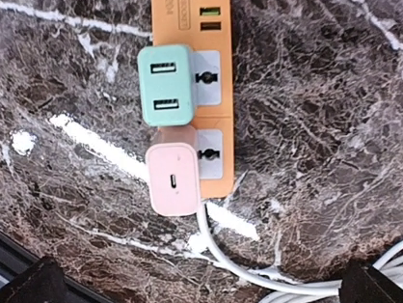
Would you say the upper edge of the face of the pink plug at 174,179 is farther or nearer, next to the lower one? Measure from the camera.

Nearer.

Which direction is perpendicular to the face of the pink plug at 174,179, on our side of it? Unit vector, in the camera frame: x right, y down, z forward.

x=-0.03, y=0.30, z=-0.95

